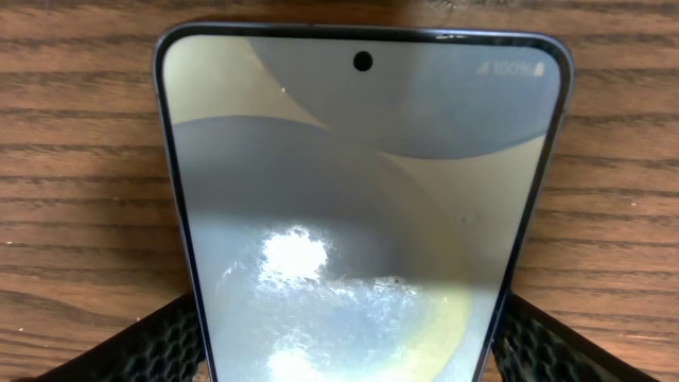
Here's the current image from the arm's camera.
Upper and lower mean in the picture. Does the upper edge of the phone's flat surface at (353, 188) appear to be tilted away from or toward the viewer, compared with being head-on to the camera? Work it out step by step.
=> Normal (right, down, forward): x=-0.03, y=0.40, z=-0.92
Result: toward
